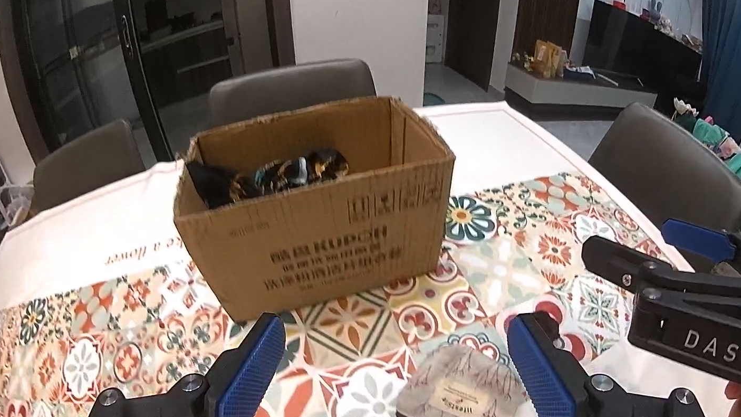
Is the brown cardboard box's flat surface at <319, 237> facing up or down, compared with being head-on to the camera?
Down
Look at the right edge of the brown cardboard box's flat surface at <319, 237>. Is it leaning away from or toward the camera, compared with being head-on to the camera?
Away from the camera
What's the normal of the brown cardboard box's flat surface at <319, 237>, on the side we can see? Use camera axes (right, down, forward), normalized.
[0.29, 0.63, -0.72]
